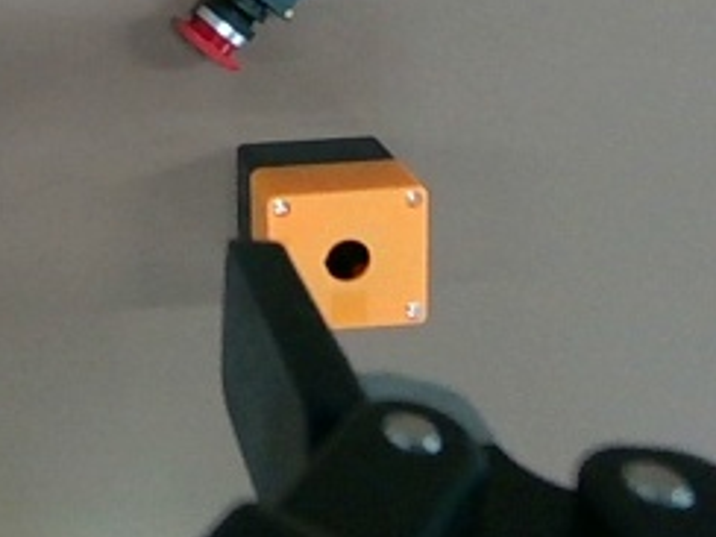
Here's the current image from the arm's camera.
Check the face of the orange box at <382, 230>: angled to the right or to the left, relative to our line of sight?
Right.
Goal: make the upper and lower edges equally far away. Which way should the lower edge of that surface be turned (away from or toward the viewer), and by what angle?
Turn it 26° toward the viewer.
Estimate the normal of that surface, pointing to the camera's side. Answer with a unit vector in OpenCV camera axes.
(0.29, 0.44, -0.85)
